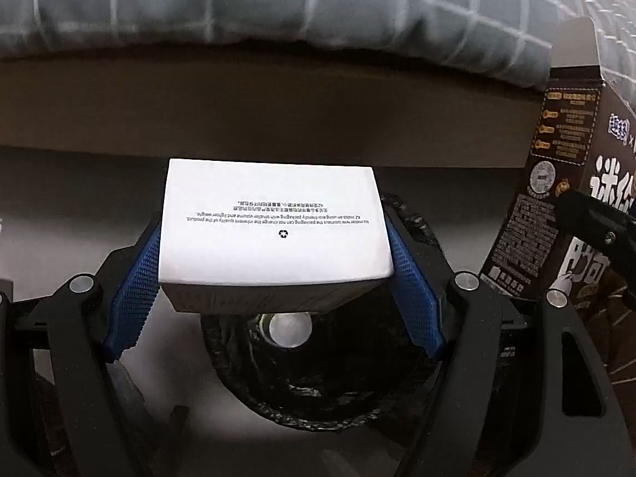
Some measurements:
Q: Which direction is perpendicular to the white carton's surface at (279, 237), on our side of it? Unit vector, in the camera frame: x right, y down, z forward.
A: [0.29, -0.29, -0.91]
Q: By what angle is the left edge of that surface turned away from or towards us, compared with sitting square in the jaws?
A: towards by 9°
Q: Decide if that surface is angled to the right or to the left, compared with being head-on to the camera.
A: right
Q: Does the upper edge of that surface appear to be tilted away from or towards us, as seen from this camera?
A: away
